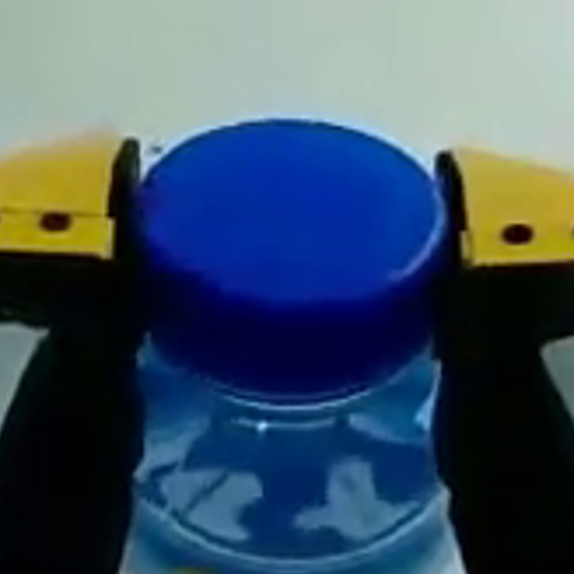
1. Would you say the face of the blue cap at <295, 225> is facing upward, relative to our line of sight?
yes
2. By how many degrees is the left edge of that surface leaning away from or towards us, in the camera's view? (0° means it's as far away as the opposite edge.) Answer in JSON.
{"direction": "towards", "degrees": 1}
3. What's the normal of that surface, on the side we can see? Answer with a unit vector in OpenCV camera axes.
(0.00, -0.53, -0.85)
